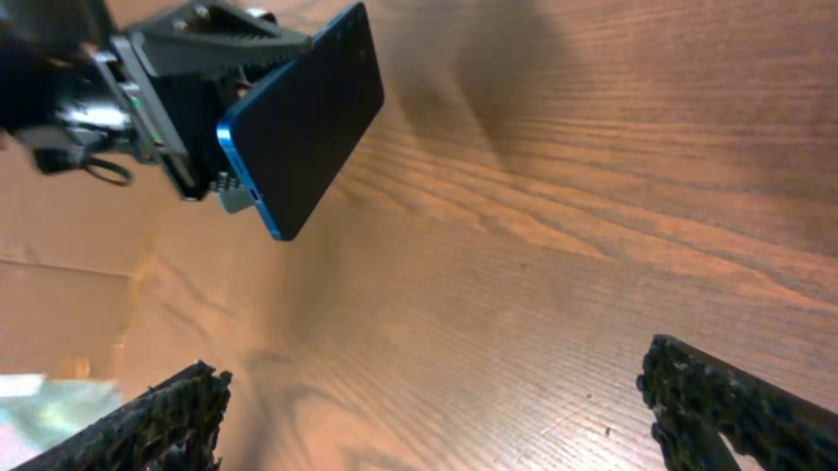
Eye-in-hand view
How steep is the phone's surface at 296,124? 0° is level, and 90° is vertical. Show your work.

Normal (right, down, forward): x=0.95, y=0.10, z=-0.31
Up: x=-0.65, y=-0.22, z=-0.73
Result: 66 degrees

